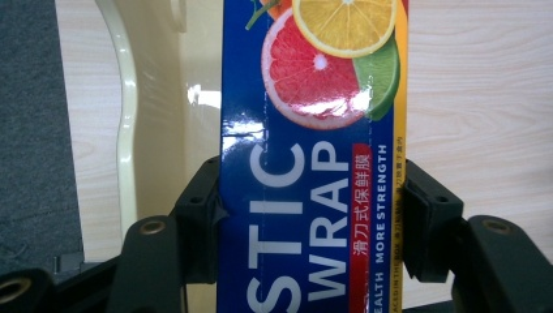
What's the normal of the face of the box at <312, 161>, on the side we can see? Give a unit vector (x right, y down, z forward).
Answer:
x=0.01, y=-0.02, z=-1.00
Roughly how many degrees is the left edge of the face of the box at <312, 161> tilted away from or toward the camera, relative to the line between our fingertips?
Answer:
0 degrees.
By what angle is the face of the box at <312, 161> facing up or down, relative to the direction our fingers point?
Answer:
Up by 19 degrees.
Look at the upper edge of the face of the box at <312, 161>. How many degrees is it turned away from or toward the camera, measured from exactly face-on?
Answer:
0 degrees.
